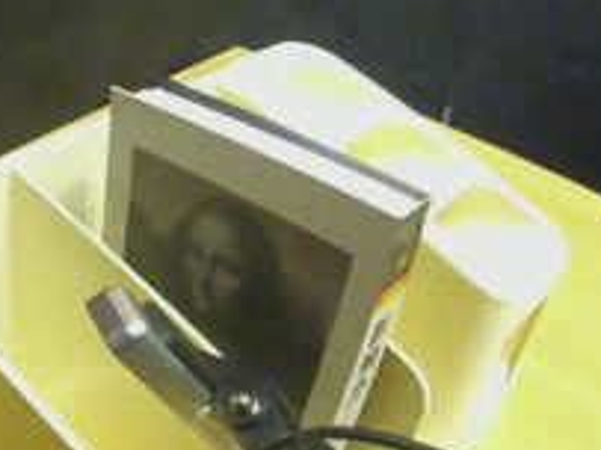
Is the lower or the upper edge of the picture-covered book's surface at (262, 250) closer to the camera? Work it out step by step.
Normal (right, down, forward): x=-0.59, y=0.28, z=-0.76
Result: upper
